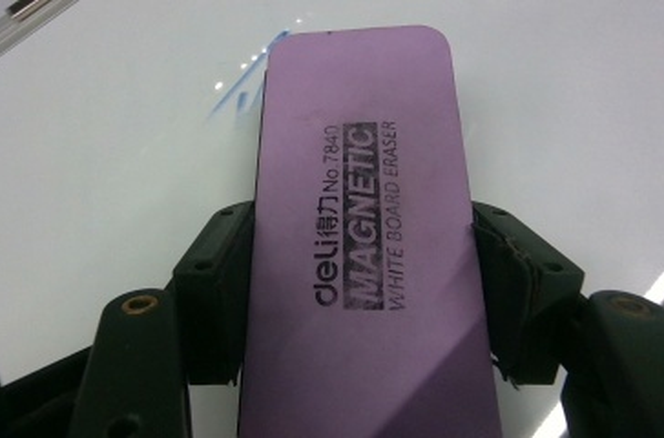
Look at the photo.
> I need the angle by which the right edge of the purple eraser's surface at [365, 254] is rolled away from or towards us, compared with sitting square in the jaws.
4° towards
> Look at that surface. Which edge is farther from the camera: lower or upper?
upper
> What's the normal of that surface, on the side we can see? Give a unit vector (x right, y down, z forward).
x=-0.05, y=-0.34, z=-0.94
